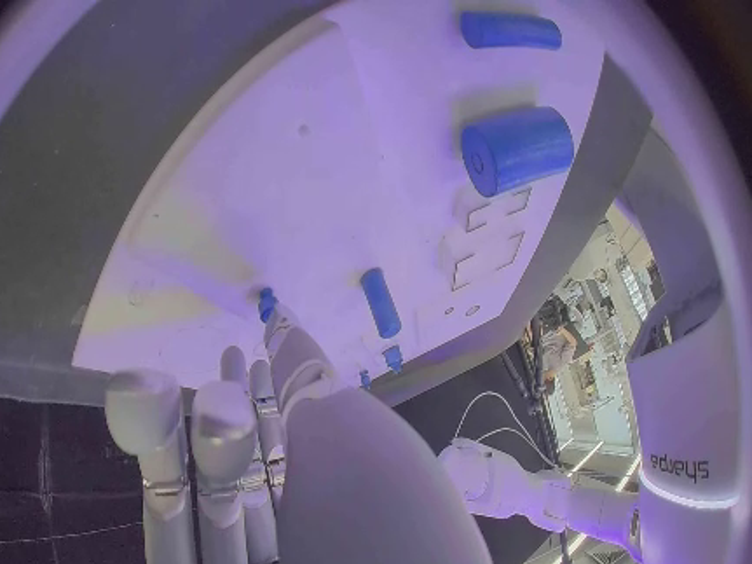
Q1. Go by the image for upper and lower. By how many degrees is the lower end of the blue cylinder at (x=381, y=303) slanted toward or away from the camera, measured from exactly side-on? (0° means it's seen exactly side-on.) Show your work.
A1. Ends: lower (x=394, y=335); upper (x=368, y=270)
Axis, upper to lower (right, down, forward): (0.38, 0.75, -0.54)
Result: 29° toward

